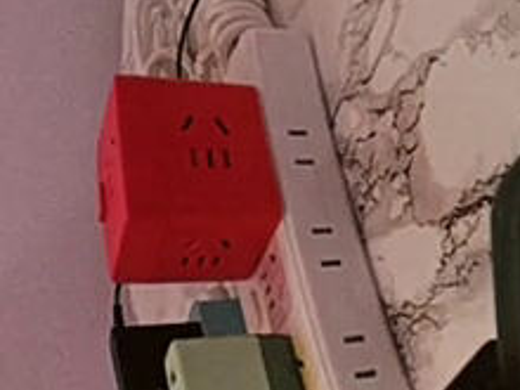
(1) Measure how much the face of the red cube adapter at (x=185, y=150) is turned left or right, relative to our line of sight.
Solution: 16° right.
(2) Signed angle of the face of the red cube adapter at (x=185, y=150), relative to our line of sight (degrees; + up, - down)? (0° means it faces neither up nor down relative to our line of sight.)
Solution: 32
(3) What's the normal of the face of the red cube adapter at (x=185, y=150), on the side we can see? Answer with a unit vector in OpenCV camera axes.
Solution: (0.29, -0.48, -0.83)
